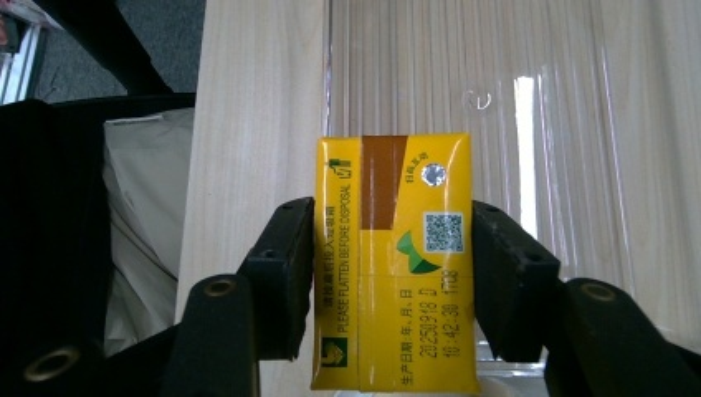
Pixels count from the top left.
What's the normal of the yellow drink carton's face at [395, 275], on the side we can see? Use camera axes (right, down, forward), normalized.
[-0.01, -0.15, -0.99]
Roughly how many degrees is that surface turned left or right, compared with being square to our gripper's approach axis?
1° left.
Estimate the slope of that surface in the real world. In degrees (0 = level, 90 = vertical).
3°.
